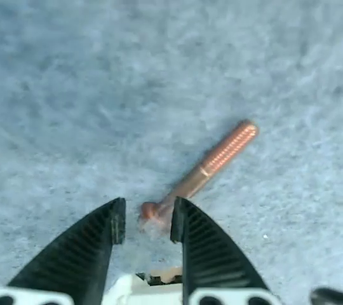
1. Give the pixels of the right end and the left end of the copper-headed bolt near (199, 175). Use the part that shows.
(254, 124) and (145, 225)
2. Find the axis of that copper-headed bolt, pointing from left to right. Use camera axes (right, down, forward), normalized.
(0.62, -0.66, -0.42)
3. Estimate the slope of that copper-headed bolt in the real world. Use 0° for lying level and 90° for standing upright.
1 degree
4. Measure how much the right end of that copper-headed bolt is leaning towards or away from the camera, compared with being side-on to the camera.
26 degrees towards the camera
